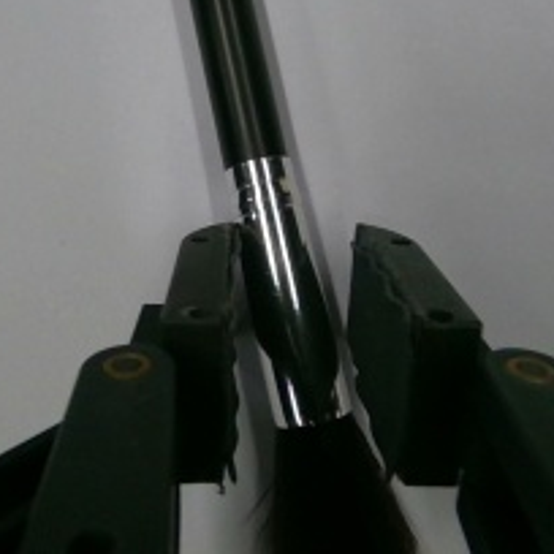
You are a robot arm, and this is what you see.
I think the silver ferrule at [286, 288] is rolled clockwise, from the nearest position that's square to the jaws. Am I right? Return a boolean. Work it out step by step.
Ends: upper [255, 159]; lower [318, 423]
Axis, lower to upper (right, down, forward): x=-0.23, y=-0.97, z=-0.01
Fingers: x=-0.07, y=-0.39, z=0.92
Result: False
